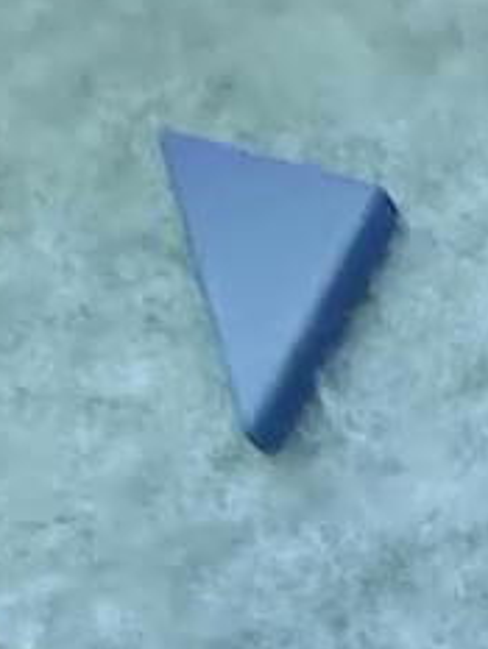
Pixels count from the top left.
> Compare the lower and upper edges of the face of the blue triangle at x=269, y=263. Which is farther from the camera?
upper
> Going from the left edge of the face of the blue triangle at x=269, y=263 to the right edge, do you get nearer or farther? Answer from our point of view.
nearer
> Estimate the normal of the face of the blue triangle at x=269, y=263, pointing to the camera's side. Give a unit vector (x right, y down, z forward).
[-0.50, -0.47, -0.73]
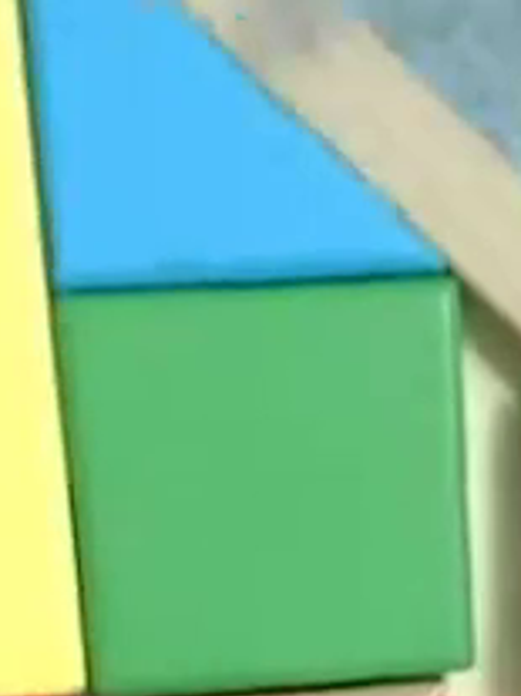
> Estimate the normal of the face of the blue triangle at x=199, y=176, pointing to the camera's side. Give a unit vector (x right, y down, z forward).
[0.05, -0.11, -0.99]
